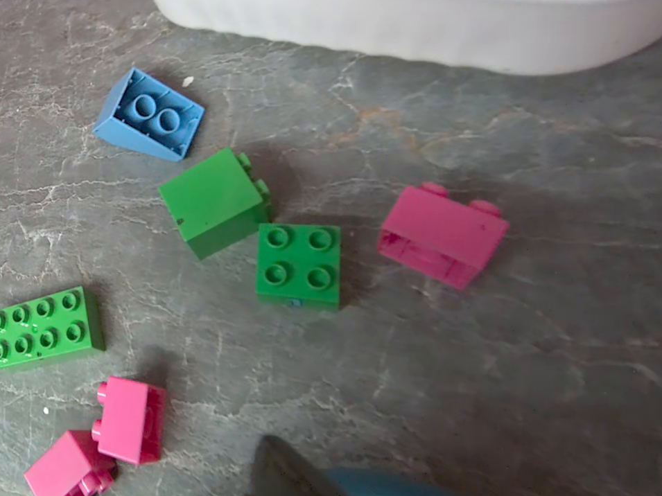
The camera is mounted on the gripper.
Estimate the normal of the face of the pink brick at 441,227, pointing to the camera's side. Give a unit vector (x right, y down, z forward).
[0.00, -0.30, -0.95]
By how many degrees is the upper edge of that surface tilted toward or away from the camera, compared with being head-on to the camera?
away by 20°
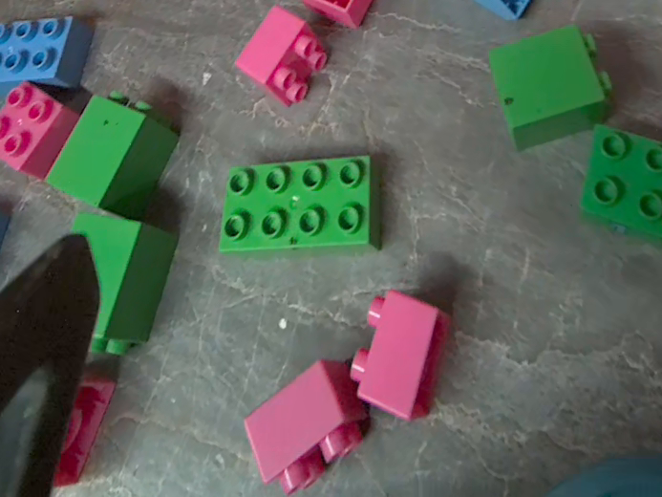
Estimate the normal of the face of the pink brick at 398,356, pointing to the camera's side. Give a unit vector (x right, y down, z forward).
[-0.29, -0.15, -0.95]
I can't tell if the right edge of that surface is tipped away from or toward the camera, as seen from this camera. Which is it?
toward
